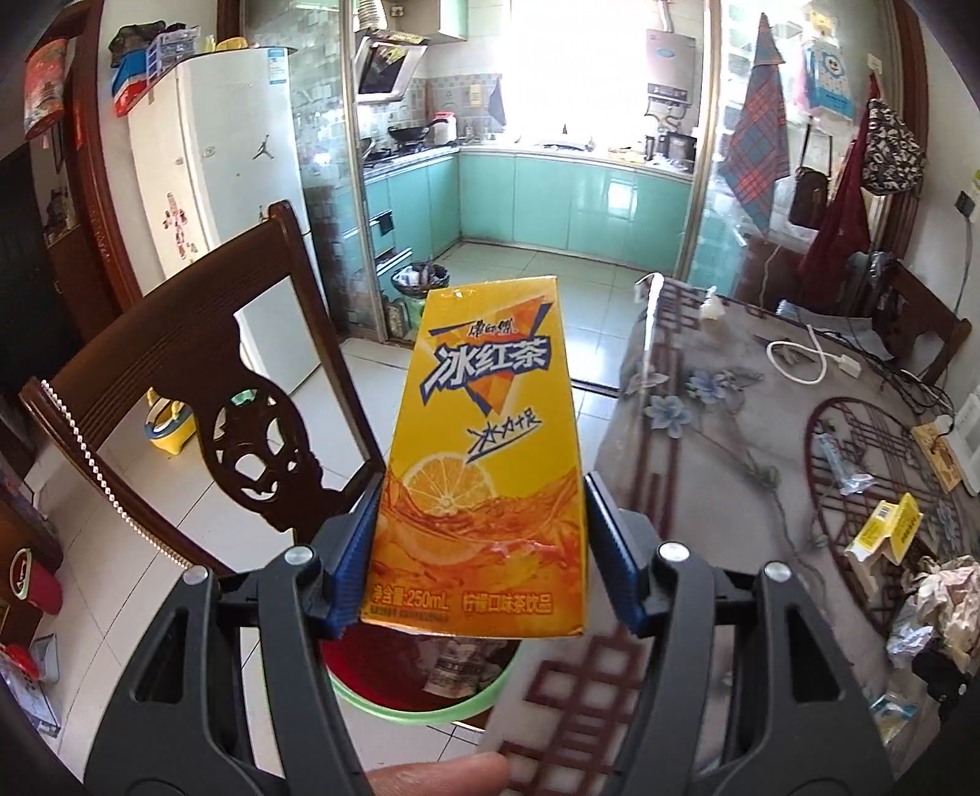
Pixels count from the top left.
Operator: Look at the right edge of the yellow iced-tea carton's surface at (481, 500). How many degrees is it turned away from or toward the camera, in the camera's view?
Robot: Toward the camera by 10 deg
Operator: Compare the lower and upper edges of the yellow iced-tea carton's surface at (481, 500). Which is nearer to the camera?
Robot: The lower edge
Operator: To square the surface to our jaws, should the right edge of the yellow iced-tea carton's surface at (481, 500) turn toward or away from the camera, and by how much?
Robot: Turn it away from the camera by 9 deg
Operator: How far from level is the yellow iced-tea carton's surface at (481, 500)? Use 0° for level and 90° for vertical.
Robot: 14 deg
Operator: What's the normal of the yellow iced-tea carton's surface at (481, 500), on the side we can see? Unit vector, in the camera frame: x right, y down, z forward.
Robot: [-0.15, -0.57, -0.81]
